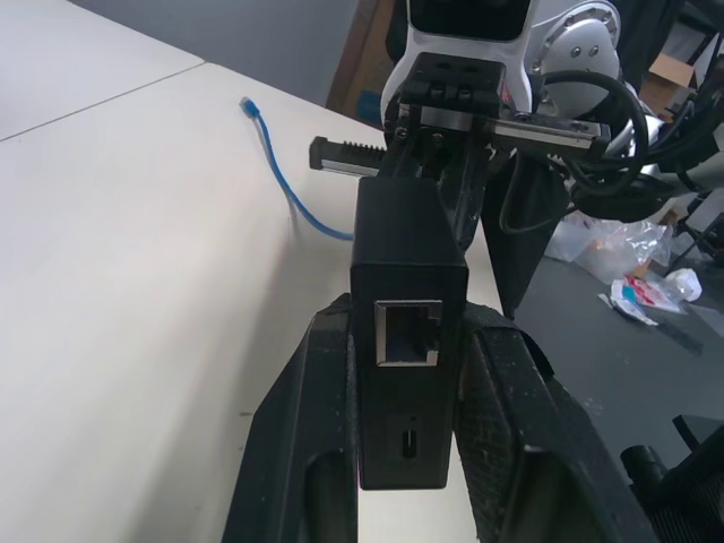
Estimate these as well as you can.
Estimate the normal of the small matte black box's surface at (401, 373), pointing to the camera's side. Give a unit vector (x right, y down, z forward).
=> (-0.03, 0.36, -0.93)
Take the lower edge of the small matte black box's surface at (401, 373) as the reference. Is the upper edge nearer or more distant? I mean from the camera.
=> nearer
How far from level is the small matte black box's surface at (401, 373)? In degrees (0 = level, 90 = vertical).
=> 78 degrees
